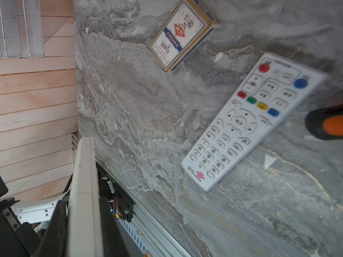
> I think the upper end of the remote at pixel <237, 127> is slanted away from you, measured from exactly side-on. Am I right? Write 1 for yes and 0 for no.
0
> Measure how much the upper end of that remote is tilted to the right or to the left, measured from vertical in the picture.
39° to the right.
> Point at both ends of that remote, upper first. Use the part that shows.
<293, 58> and <193, 181>
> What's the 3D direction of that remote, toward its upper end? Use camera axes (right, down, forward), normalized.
(0.41, -0.76, -0.51)
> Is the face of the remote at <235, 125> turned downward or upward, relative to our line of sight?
Downward.
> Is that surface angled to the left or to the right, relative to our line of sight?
To the left.
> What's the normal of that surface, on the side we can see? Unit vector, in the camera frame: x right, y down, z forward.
(-0.60, 0.20, -0.78)
